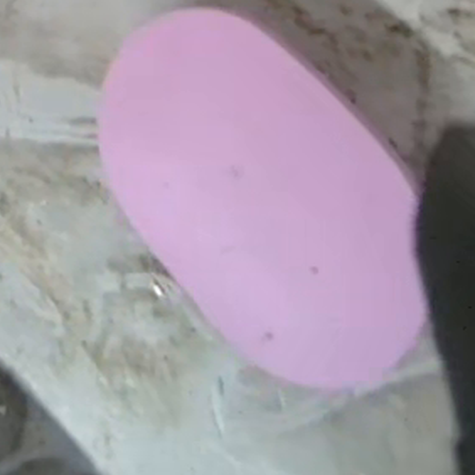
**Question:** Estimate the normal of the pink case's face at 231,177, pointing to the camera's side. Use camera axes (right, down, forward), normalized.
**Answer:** x=-0.36, y=0.14, z=-0.92

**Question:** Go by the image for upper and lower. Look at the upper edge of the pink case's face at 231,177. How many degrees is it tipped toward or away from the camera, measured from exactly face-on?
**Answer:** 7° toward the camera

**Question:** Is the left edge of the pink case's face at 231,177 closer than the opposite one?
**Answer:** no

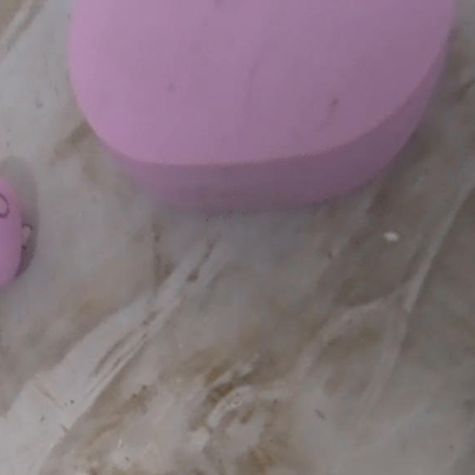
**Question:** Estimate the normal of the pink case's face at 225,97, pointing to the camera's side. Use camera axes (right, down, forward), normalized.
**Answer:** x=-0.20, y=-0.25, z=-0.95

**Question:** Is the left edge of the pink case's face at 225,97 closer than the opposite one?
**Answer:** no

